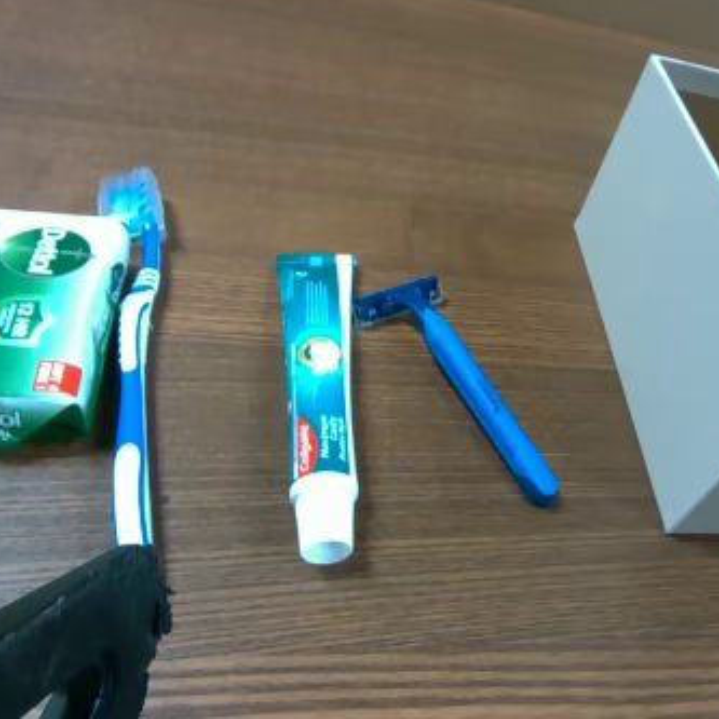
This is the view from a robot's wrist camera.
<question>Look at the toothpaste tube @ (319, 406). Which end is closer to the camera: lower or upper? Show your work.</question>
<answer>Ends: upper (318, 253); lower (322, 565)
Axis, lower to upper (right, down, forward): (-0.05, -0.74, 0.68)
Result: The lower end</answer>
